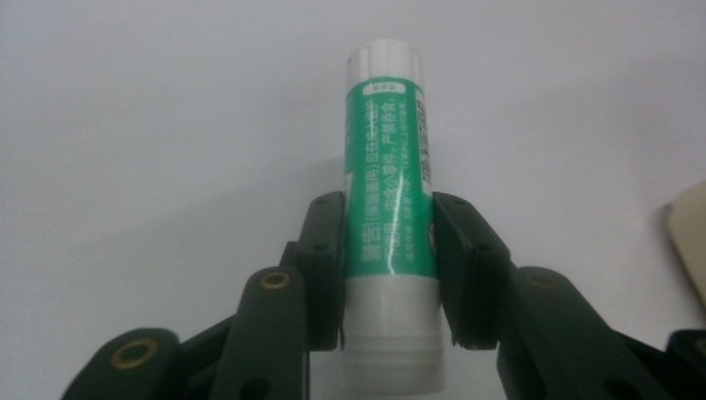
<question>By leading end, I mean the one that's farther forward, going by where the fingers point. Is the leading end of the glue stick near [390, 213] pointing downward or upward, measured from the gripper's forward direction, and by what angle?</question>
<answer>58 degrees up</answer>
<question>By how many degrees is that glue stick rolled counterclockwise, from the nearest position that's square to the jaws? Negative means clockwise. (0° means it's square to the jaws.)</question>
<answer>1</answer>
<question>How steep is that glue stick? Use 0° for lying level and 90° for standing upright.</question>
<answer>9 degrees</answer>
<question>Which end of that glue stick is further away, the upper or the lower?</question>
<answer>upper</answer>
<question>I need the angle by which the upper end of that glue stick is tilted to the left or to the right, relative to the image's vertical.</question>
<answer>2 degrees left</answer>
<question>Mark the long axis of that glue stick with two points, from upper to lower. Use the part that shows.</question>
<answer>[382, 40] and [397, 394]</answer>
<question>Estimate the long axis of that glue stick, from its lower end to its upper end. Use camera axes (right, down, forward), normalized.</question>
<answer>(-0.02, -0.97, 0.25)</answer>
